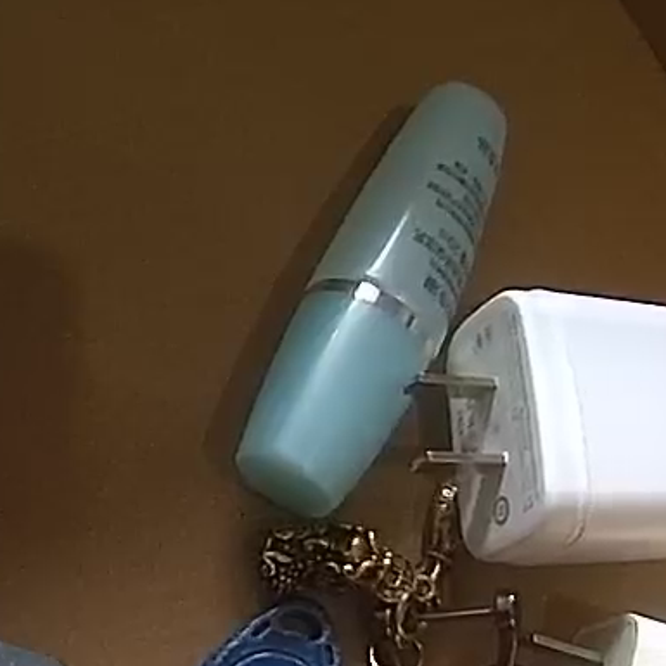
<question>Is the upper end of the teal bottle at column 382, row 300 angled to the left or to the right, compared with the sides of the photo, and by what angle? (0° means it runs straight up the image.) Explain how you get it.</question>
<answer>Ends: upper column 475, row 87; lower column 274, row 506
Result: Right by 26 degrees</answer>
